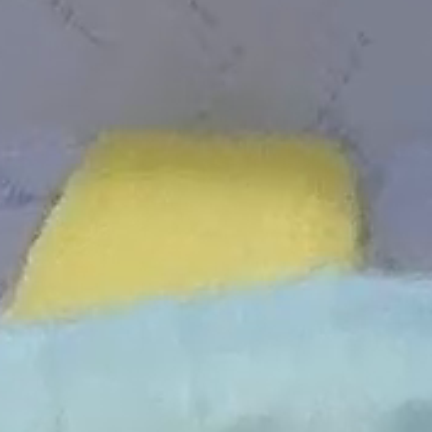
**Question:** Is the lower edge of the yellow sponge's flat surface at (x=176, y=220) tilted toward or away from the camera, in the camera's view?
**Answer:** toward the camera

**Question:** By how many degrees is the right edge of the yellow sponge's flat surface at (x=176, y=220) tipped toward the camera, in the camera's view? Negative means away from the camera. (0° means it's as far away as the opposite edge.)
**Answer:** 5

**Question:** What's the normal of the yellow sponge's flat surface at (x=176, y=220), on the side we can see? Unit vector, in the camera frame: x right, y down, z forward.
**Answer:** (-0.04, -0.81, -0.58)

